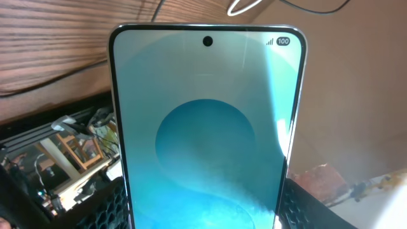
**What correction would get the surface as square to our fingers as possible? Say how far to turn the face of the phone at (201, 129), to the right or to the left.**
Turn it to the left by 1°.

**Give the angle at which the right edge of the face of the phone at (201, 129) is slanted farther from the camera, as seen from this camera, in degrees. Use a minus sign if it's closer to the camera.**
0

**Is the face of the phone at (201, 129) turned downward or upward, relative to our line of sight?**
Downward.

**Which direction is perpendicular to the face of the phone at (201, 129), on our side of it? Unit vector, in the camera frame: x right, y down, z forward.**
x=0.02, y=0.29, z=-0.96

